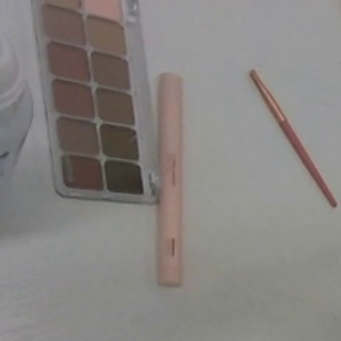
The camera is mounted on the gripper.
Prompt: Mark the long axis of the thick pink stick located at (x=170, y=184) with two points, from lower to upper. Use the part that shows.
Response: (x=171, y=287) and (x=169, y=74)

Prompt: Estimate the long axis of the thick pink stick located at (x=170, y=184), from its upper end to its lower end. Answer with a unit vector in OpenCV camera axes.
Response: (-0.05, 0.92, -0.38)

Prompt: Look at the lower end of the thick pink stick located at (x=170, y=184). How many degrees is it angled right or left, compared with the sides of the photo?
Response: Right by 1 degree

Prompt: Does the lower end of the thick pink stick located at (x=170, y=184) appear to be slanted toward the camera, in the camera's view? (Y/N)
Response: Y

